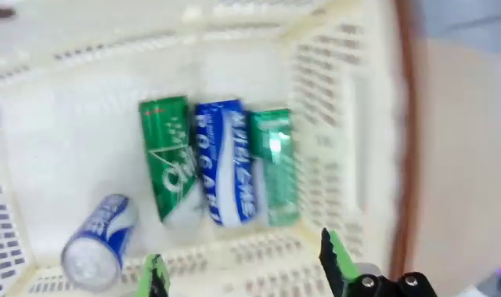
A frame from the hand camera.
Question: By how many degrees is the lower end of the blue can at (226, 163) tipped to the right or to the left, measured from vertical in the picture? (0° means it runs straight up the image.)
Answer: to the right by 9 degrees

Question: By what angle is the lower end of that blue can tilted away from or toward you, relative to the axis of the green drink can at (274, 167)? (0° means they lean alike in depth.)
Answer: toward me by 5 degrees

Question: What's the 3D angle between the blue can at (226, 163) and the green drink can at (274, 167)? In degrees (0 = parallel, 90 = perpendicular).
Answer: 5 degrees

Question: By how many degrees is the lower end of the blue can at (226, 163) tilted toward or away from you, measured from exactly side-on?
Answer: away from me by 13 degrees

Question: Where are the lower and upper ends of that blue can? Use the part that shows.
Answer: (237, 226) and (217, 101)

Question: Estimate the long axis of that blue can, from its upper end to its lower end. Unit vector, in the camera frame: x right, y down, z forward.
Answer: x=0.13, y=0.98, z=0.17

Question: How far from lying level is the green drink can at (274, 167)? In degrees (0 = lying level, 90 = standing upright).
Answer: 6 degrees

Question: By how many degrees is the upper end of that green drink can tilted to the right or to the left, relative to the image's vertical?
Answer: to the left by 6 degrees

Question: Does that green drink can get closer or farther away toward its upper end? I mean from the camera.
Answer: closer

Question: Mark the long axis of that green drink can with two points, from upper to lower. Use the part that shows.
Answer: (268, 109) and (280, 225)

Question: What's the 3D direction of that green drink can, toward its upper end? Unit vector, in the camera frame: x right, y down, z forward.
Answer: x=-0.13, y=-0.96, z=-0.25

